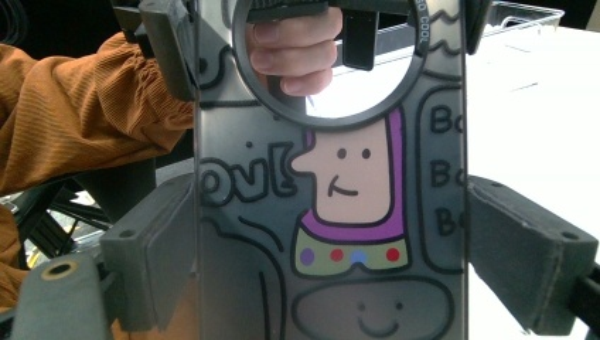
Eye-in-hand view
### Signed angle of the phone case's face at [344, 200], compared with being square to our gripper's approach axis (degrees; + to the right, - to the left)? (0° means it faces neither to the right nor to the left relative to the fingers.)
-2

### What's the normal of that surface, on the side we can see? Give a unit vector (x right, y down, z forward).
(-0.03, 0.04, -1.00)

